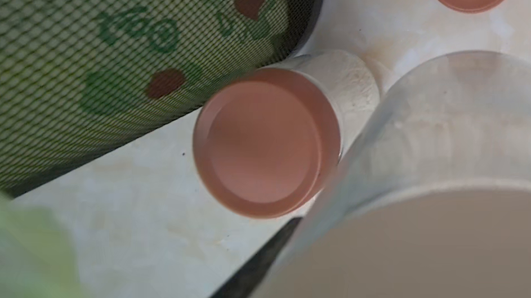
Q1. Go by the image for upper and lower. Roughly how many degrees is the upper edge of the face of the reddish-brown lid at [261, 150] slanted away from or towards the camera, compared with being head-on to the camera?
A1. Towards by 26°.

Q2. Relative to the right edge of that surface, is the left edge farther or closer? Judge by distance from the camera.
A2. Farther.

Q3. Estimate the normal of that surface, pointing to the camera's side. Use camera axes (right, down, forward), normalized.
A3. (-0.50, 0.37, -0.78)

